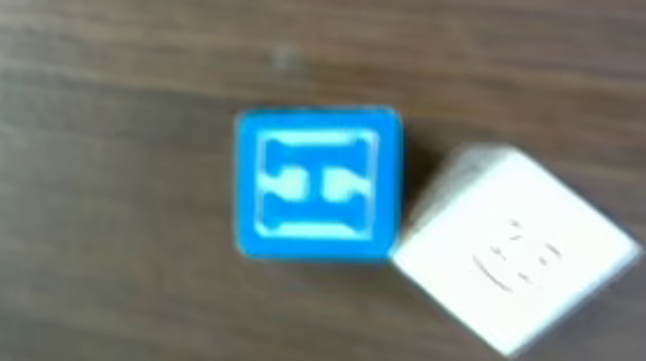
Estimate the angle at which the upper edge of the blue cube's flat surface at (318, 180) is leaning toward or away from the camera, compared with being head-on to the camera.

4 degrees toward the camera

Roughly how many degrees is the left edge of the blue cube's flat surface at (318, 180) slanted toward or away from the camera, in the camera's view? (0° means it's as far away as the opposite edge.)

6 degrees toward the camera

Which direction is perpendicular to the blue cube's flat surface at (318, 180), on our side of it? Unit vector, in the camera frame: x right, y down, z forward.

x=0.11, y=0.06, z=-0.99

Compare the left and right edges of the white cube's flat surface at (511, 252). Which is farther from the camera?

The right edge

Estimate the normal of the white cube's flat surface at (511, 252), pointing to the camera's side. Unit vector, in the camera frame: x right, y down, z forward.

x=0.12, y=0.05, z=-0.99

